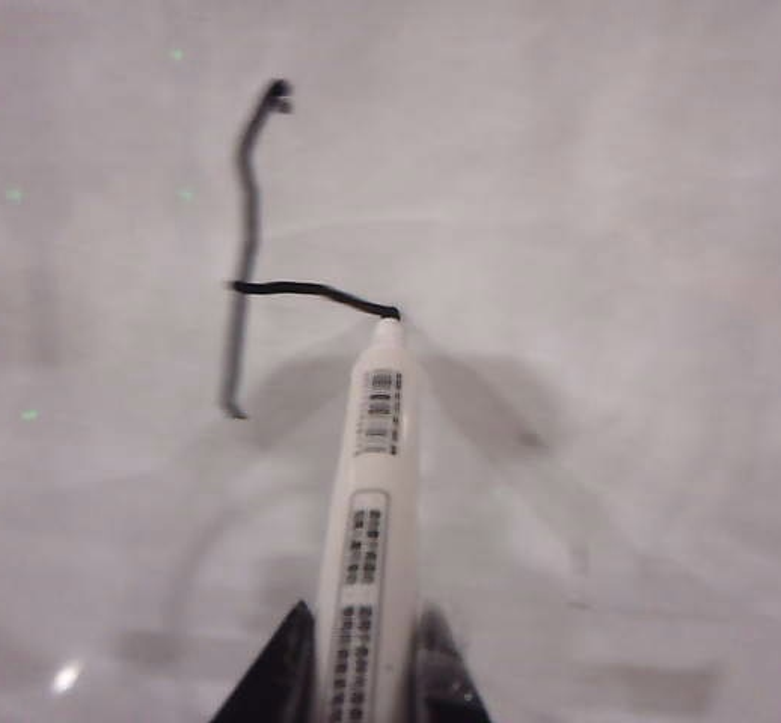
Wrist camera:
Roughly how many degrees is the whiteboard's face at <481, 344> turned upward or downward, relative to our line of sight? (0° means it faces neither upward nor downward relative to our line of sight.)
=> Down by 22°
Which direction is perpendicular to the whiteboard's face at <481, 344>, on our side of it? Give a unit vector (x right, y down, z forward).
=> x=-0.13, y=0.40, z=-0.91
